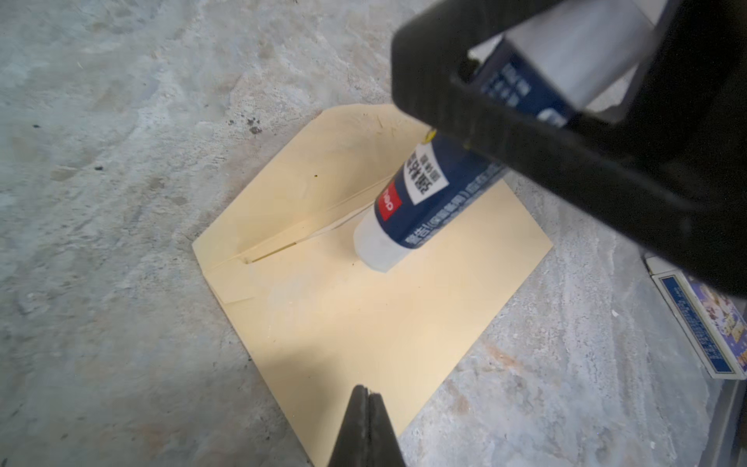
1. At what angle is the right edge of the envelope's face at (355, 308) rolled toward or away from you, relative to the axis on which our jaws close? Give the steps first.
Normal (right, down, forward): [0.37, -0.41, -0.84]
Line between the fingertips: [1.00, 0.00, 0.06]
Result: away by 18°
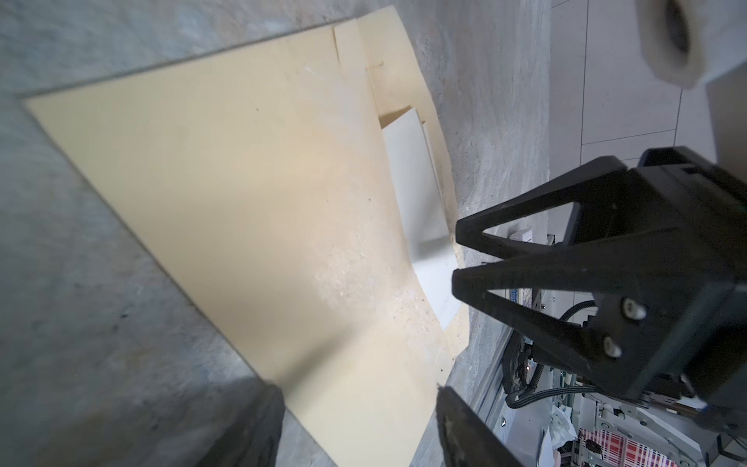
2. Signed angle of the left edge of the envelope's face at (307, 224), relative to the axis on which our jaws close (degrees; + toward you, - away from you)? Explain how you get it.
Normal (right, down, forward): [0.75, 0.03, -0.66]
Line between the fingertips: [1.00, 0.00, 0.06]
Result: 45
